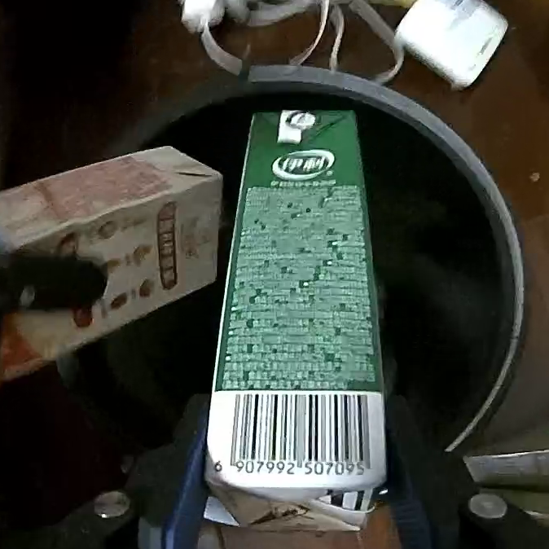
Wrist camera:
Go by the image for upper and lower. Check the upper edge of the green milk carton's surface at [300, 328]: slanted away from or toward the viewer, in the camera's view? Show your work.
Normal (right, down, forward): x=-0.06, y=-0.62, z=-0.78
Result: Away.
